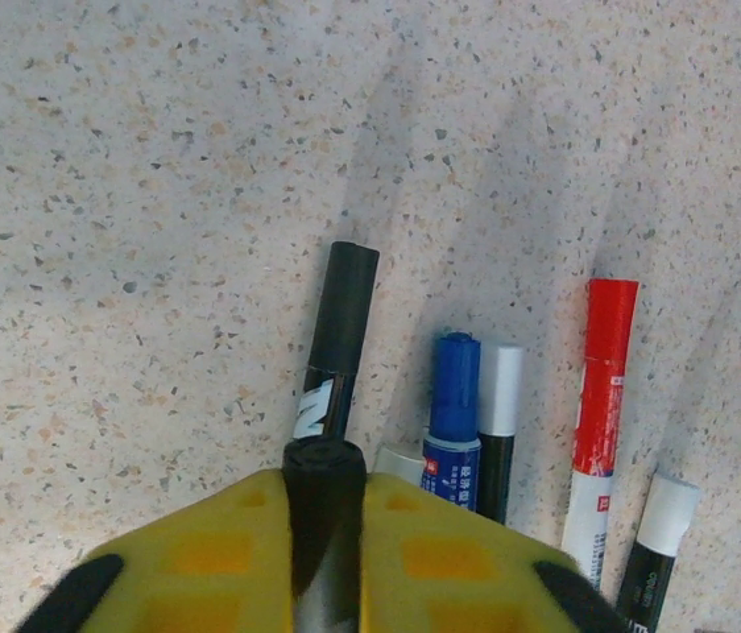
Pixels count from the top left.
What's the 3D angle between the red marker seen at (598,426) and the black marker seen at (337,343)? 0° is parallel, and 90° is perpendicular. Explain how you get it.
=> Ends: upper (613,279); lower (580,582)
Axis, lower to upper (right, down, forward): [0.08, -1.00, -0.05]
Other ends: upper (359,245); lower (315,442)
Other axis, lower to upper: [0.21, -0.98, 0.04]
Result: 9°.
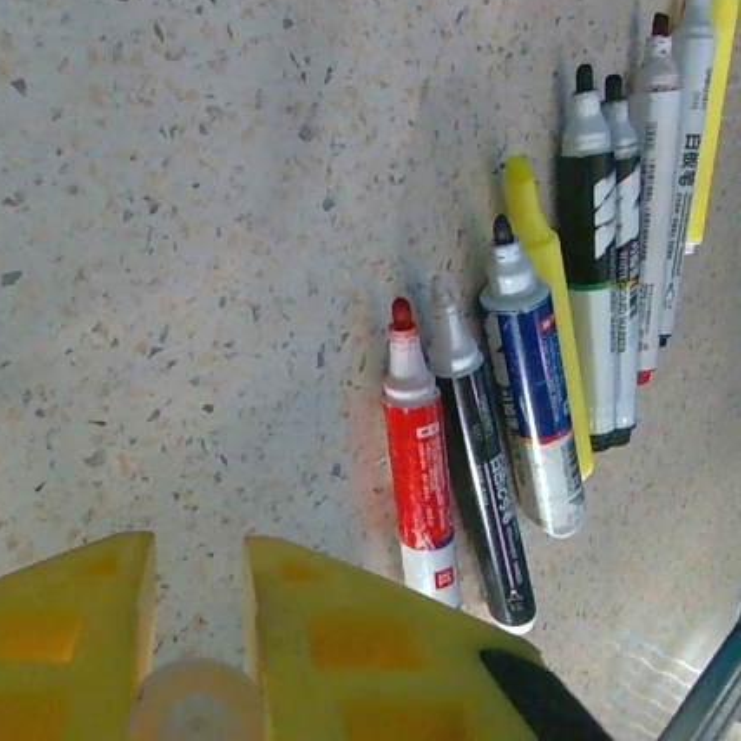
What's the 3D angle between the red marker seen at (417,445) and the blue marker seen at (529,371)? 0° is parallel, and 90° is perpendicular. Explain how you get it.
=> Ends: lower (433,606); upper (401,297)
Axis, upper to lower (right, down, forward): [0.10, 0.90, 0.42]
Other ends: upper (501,215); lower (559,537)
Other axis, lower to upper: [-0.23, -0.82, -0.52]
Result: 11°.
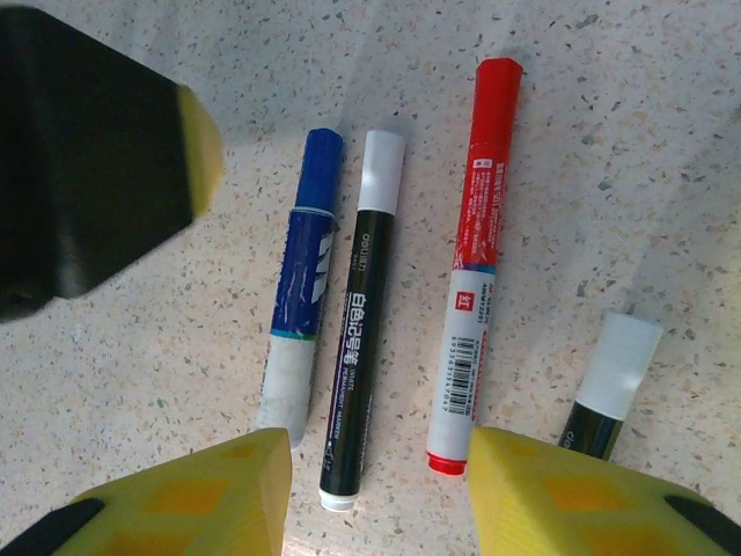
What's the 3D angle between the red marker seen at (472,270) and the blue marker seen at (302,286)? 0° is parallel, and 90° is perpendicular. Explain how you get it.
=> Ends: upper (500,58); lower (445,474)
Axis, lower to upper (right, down, forward): [0.14, -0.99, 0.07]
Other ends: upper (325,129); lower (278,446)
Other axis, lower to upper: [0.14, -0.99, 0.09]
Result: 1°.
